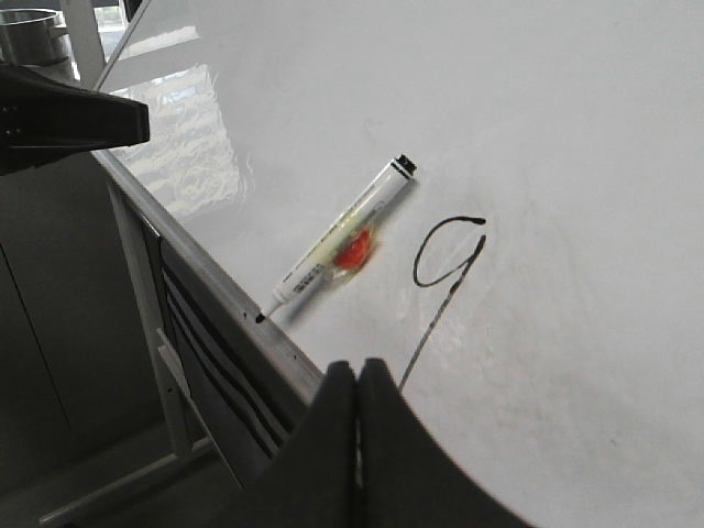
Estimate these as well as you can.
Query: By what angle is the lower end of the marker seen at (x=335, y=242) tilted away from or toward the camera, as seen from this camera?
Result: away by 9°
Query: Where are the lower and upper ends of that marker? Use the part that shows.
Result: (x=257, y=322) and (x=412, y=162)
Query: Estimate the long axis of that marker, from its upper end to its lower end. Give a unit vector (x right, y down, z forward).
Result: x=-0.69, y=0.70, z=0.16
